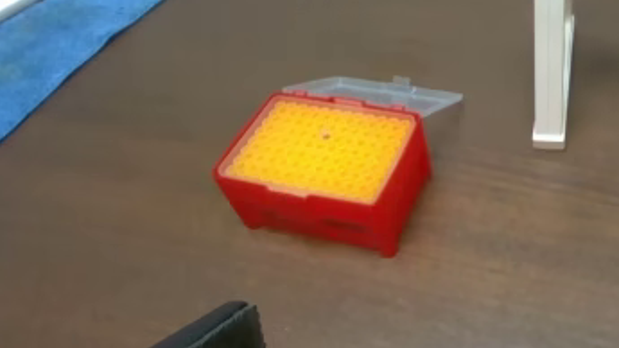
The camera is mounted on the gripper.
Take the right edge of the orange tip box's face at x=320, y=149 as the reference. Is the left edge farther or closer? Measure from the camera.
Farther.
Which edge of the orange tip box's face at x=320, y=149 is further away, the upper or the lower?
Upper.
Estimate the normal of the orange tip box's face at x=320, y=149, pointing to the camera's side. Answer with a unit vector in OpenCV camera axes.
x=-0.27, y=-0.64, z=-0.72
